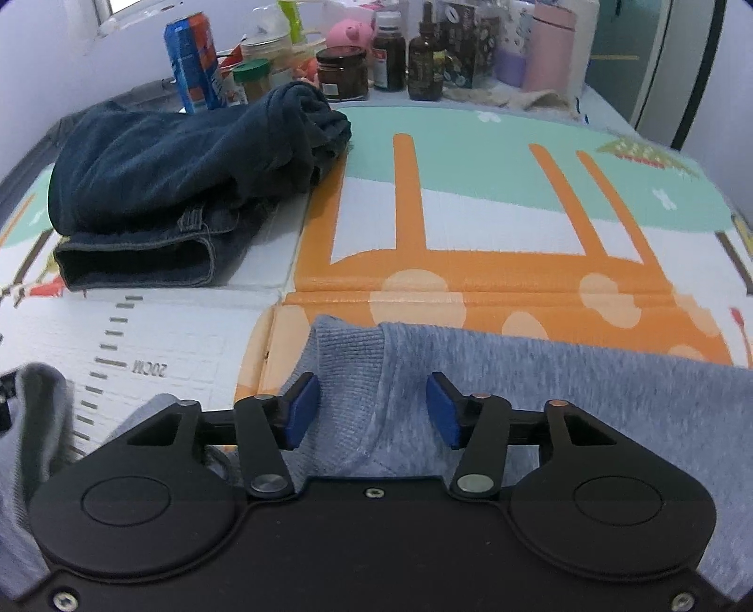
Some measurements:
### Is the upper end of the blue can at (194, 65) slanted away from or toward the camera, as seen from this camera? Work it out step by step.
Ends: upper (183, 18); lower (207, 113)
Axis, lower to upper (right, down, forward): (-0.02, -0.58, -0.82)
Result: Toward the camera.

